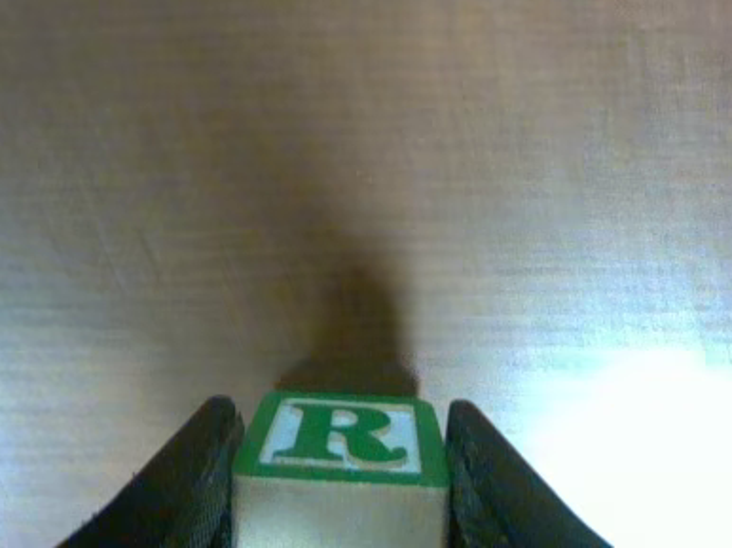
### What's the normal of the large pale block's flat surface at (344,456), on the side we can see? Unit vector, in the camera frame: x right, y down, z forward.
[0.07, -0.96, -0.25]

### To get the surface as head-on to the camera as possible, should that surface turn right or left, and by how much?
Turn it left by 7°.

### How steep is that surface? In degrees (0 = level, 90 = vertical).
86°.

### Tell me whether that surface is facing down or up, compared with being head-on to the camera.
Up.

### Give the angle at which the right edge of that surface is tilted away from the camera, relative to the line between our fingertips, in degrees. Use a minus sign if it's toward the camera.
3

